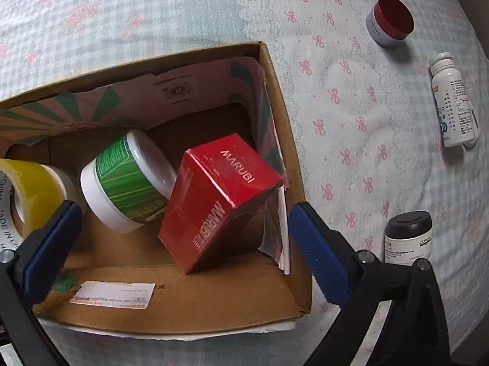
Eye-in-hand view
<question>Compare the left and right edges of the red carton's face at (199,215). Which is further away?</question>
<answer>the left edge</answer>
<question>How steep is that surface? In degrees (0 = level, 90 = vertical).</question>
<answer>46°</answer>
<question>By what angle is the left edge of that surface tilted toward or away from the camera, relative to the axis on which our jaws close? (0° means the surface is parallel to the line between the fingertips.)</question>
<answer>away from the camera by 47°</answer>
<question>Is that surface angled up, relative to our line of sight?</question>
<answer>no</answer>
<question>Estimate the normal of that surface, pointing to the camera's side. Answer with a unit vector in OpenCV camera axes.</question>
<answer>[-0.57, 0.40, -0.72]</answer>
